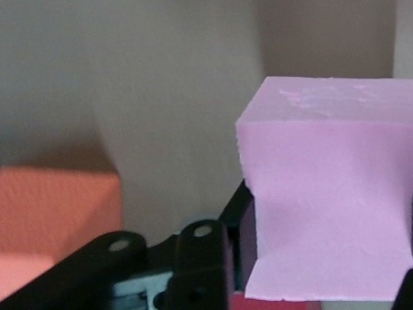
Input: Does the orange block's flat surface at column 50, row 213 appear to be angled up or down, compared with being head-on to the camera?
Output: Up.
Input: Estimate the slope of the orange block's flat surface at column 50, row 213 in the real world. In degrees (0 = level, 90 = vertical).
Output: 89°.
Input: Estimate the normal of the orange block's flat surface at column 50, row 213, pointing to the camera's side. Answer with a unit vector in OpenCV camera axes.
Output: x=0.00, y=-0.86, z=-0.52
